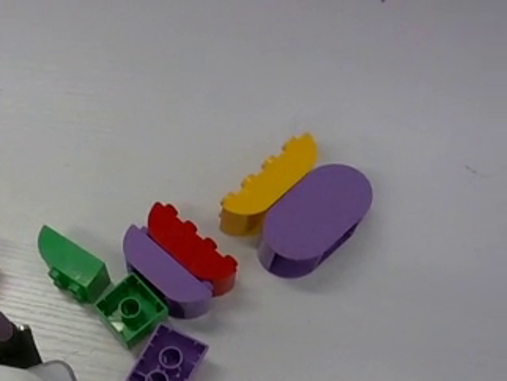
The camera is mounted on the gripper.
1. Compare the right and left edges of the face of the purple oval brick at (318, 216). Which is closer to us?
The left edge.
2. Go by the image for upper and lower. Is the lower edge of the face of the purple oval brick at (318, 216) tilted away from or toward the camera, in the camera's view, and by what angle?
25° toward the camera.
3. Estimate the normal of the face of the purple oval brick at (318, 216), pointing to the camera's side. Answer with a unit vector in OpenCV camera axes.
(0.08, -0.46, -0.89)
